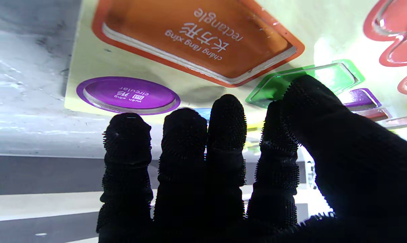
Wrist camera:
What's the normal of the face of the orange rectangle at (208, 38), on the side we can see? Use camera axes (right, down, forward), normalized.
x=0.04, y=0.96, z=-0.28
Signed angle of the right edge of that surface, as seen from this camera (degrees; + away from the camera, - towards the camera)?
4
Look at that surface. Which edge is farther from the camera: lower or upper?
lower
